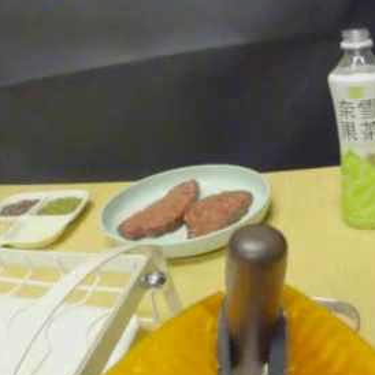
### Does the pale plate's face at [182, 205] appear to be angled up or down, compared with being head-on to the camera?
up

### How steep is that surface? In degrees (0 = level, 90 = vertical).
6 deg

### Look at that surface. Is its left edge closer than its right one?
no

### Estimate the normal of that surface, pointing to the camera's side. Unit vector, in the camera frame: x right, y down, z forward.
(-0.26, -0.86, -0.44)

